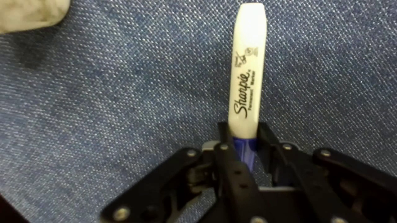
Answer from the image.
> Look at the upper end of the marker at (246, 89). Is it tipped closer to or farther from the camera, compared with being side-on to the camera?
closer to the camera
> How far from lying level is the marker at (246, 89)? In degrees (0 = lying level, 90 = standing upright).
3°
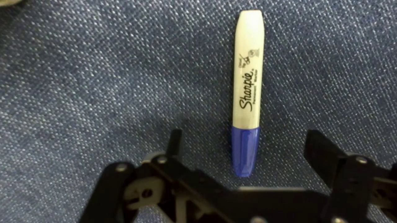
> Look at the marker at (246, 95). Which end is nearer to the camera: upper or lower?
the upper end
